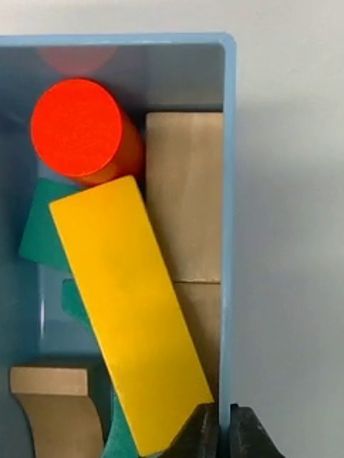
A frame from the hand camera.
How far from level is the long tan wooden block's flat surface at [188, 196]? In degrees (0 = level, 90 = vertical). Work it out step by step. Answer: Normal (right, down, forward): (-0.20, -0.11, -0.97)
Up: (0.10, -0.07, -0.99)
Result: 17 degrees
